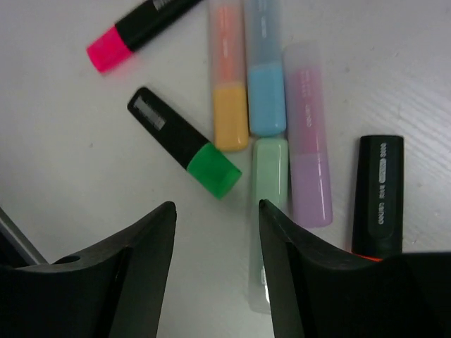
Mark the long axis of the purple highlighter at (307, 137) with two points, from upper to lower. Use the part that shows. (299, 43) and (314, 227)
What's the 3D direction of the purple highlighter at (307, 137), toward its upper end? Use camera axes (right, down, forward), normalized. [-0.06, -0.99, 0.09]
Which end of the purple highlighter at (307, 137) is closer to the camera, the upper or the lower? lower
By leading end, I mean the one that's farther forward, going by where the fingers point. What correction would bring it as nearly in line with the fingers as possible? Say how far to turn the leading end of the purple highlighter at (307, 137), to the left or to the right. turn it 3 degrees right
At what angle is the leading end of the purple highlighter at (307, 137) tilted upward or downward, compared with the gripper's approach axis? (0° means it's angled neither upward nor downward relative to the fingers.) 35 degrees up
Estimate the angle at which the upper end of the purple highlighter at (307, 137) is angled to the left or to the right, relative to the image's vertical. 5 degrees left
